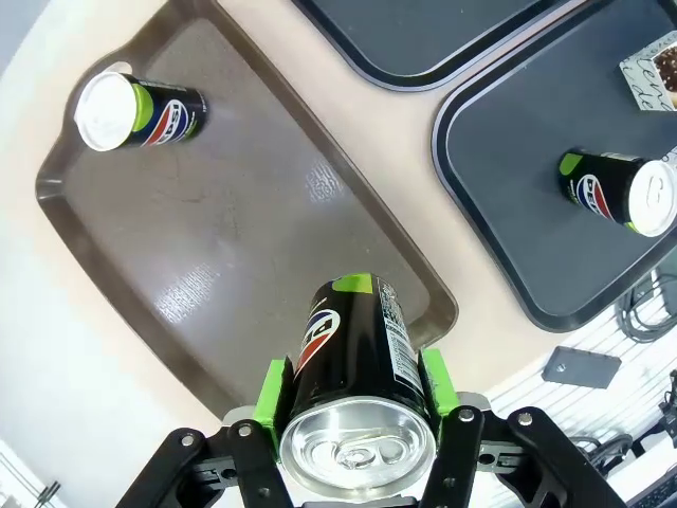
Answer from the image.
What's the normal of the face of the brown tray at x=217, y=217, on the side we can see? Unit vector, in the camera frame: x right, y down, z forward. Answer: [-0.08, 0.32, -0.94]
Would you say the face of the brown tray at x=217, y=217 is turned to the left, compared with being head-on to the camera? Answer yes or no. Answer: Yes.
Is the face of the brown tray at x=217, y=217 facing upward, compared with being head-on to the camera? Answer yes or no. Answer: No.
